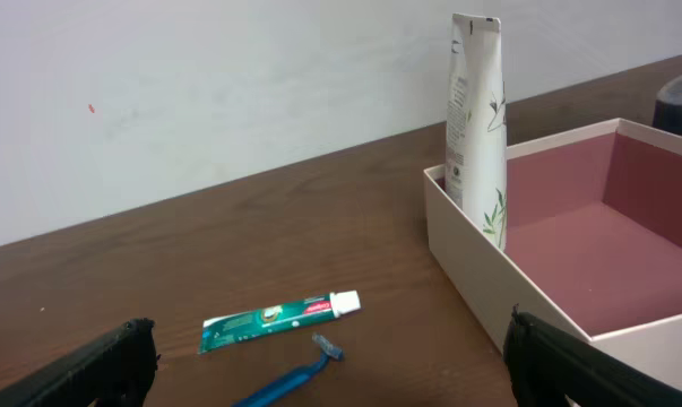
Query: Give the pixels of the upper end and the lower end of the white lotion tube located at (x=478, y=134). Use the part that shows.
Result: (x=472, y=9) and (x=482, y=249)
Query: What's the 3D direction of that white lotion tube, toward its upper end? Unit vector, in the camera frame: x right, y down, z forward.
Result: (-0.19, -0.89, -0.42)
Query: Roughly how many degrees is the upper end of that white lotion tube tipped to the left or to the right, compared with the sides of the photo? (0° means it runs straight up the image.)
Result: To the left by 2°
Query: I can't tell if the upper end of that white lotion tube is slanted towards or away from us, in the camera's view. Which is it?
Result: Towards us
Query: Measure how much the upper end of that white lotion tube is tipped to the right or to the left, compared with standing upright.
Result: To the left by 3°
